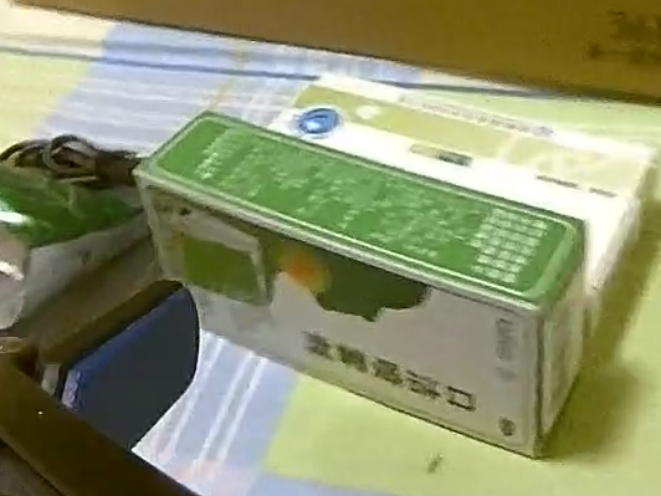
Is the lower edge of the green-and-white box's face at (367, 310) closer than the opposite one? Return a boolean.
false

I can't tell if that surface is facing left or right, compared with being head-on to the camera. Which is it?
left

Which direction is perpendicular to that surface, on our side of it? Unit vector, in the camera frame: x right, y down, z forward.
(-0.53, 0.60, -0.60)

